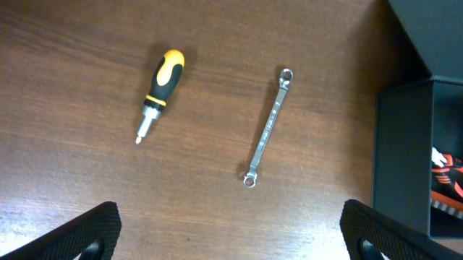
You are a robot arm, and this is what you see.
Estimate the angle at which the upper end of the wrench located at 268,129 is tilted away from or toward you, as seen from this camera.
7 degrees away
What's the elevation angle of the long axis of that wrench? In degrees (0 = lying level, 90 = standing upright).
3 degrees
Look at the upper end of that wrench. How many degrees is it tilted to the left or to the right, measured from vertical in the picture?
21 degrees right
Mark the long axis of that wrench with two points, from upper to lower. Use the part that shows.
290,69 and 246,186
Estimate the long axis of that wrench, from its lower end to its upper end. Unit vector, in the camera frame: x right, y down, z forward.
(0.36, -0.93, 0.05)
